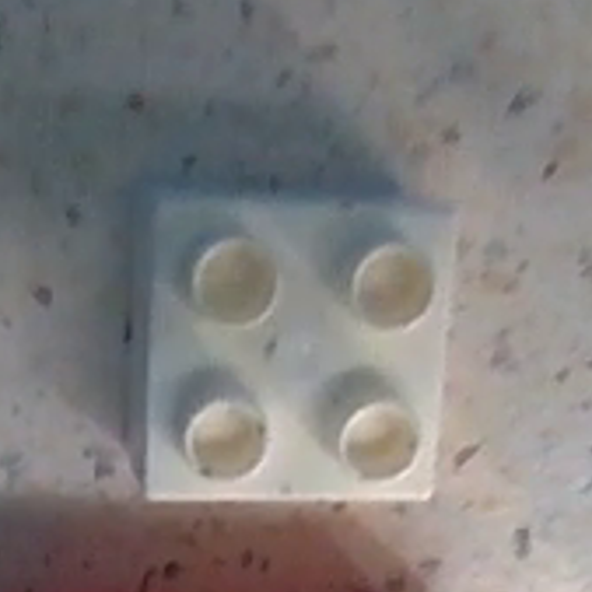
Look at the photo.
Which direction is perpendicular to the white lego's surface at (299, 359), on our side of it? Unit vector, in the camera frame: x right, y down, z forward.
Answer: x=0.17, y=0.13, z=-0.98
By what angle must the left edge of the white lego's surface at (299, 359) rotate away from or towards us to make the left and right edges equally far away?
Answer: Turn it 10 degrees away from us
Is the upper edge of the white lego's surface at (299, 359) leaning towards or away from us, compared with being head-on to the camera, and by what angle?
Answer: 10 degrees towards
